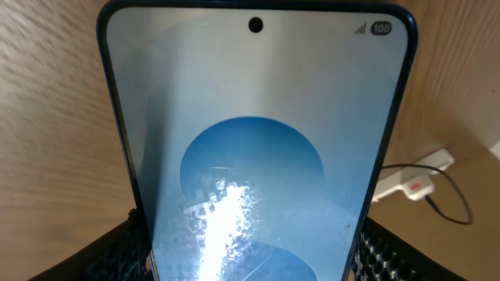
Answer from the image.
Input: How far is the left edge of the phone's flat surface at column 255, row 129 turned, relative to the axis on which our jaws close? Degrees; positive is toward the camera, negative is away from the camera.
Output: -2
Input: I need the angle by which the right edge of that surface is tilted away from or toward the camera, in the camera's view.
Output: Toward by 1 degree
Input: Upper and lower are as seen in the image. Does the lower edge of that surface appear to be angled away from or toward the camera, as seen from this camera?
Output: Away
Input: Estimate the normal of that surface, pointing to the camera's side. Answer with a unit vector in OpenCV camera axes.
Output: x=-0.04, y=0.41, z=-0.91
